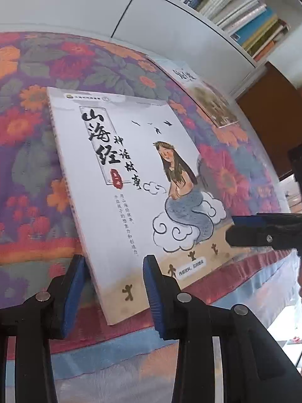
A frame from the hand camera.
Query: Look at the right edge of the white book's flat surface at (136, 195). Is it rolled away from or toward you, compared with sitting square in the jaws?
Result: Away
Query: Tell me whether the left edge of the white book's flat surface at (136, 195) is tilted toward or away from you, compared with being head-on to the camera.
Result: Toward
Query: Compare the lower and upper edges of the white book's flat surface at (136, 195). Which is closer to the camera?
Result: Lower
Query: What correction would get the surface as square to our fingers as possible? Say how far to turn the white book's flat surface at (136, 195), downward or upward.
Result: Turn it down by 39 deg
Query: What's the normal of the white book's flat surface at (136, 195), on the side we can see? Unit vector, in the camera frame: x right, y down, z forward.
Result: [0.52, -0.41, -0.75]
